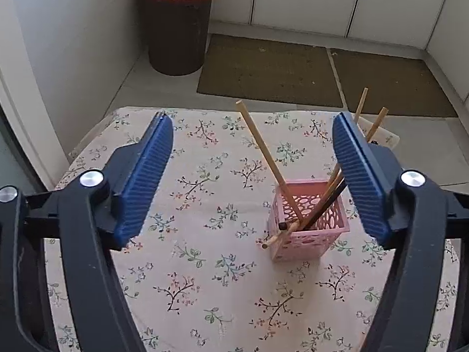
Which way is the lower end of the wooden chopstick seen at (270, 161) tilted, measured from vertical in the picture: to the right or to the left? right
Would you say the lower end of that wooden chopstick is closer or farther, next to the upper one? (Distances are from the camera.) farther
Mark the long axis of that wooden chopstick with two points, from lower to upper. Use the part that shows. (302, 220) and (238, 100)
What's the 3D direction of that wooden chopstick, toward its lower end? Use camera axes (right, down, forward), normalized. x=0.44, y=0.78, z=0.44
